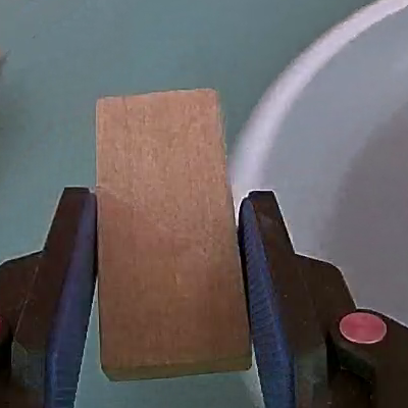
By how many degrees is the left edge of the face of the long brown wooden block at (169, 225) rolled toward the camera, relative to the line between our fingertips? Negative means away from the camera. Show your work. Normal (right, down, forward): (-0.03, -0.43, -0.90)
Line between the fingertips: (1.00, -0.01, 0.06)
Result: -5
